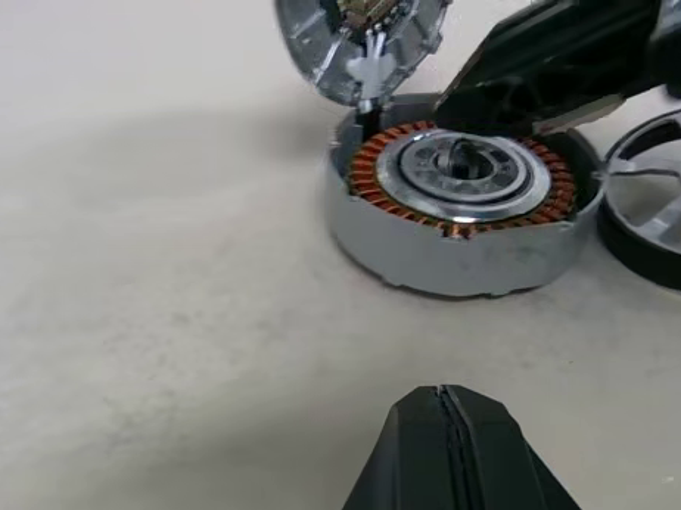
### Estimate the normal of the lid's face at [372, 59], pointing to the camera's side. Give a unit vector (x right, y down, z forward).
(0.66, 0.15, -0.74)

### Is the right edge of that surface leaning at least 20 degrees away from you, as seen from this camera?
Yes.

